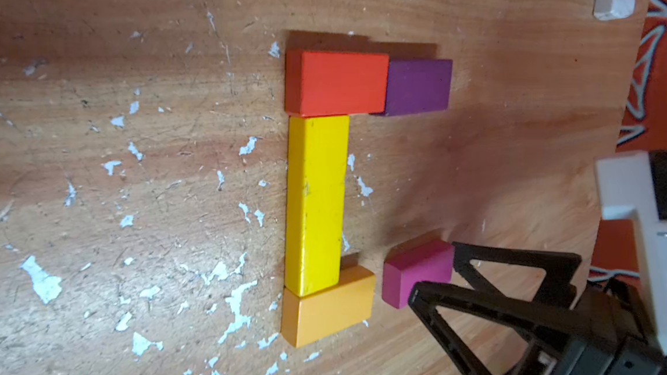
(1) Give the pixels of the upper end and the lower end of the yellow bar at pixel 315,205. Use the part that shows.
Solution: 317,115 and 313,297
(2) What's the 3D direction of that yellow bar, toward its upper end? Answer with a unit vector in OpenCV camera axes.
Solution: x=0.03, y=-0.97, z=-0.26
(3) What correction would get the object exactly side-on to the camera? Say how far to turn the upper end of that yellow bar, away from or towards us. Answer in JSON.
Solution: {"turn": "away", "degrees": 18}
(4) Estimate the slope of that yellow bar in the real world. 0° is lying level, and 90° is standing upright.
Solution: 1°.
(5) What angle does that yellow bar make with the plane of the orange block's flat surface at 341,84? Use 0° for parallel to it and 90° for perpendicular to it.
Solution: 0°.
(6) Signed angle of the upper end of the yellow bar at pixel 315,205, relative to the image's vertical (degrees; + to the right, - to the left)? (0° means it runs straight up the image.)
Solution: 1
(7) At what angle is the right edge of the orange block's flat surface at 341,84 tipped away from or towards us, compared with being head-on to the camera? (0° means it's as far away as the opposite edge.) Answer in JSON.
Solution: {"direction": "away", "degrees": 44}
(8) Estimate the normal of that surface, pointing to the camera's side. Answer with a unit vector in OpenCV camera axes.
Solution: x=0.68, y=0.22, z=-0.70
